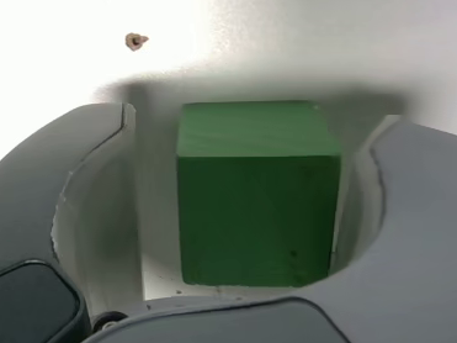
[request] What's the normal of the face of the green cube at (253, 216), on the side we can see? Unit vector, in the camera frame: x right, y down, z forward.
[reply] (0.05, 0.45, -0.89)
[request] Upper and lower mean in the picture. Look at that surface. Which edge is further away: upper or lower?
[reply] Lower.
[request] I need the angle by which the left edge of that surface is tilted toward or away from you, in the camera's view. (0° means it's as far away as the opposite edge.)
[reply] Toward by 6 deg.
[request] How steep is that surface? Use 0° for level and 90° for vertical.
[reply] 0 deg.
